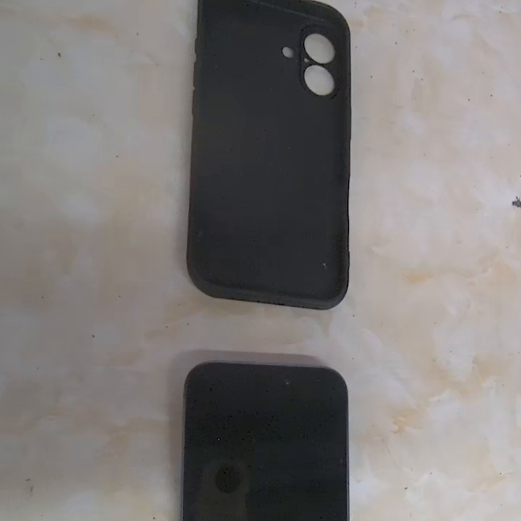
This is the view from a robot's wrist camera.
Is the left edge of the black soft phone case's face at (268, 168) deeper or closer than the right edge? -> Closer.
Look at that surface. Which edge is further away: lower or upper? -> The upper edge.
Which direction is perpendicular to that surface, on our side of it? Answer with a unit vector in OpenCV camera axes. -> x=0.11, y=-0.40, z=-0.91
